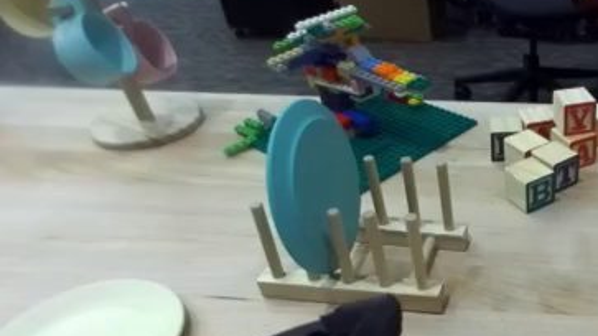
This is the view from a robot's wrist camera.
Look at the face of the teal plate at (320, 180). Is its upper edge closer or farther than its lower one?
farther
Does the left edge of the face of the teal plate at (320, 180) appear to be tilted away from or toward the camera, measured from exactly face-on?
toward
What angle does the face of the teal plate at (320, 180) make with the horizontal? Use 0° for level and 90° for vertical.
81°
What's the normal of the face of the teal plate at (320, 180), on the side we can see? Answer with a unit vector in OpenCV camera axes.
[0.85, -0.10, -0.52]
